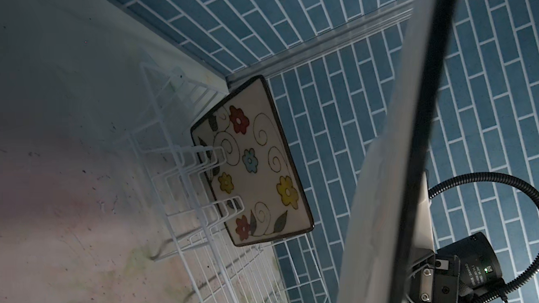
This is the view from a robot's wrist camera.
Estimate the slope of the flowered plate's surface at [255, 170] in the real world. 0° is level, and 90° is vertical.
67 degrees.

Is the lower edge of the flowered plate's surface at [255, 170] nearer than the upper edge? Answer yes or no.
No.

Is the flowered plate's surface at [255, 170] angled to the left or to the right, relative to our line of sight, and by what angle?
47 degrees left.

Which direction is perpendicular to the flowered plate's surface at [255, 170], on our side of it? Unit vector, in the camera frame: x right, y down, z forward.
[-0.69, 0.17, -0.71]

